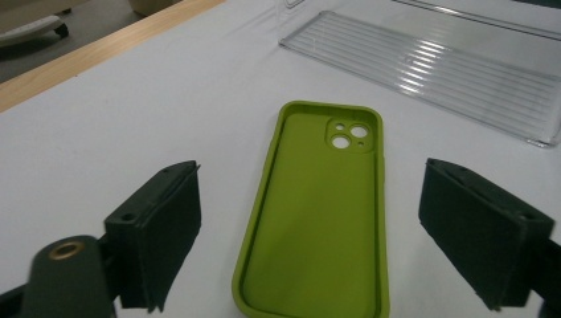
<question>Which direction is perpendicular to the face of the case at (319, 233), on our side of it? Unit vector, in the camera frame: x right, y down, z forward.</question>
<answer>(-0.05, -0.63, -0.78)</answer>
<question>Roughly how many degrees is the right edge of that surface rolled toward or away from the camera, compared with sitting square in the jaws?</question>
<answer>3 deg toward</answer>
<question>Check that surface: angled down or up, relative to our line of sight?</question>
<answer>up</answer>
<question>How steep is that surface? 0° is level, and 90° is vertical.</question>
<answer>0 deg</answer>
